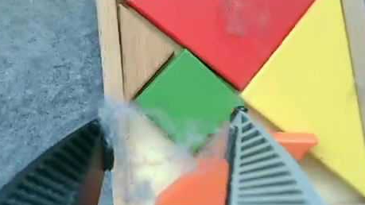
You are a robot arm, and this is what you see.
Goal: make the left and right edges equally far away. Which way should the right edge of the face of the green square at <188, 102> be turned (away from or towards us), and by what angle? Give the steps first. Normal (right, down, forward): x=0.02, y=0.00, z=-1.00
Result: Turn it 2° towards us.
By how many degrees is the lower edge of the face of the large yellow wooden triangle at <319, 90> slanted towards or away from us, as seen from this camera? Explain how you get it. Normal (right, down, forward): x=0.03, y=-0.01, z=-1.00
Result: 3° towards.
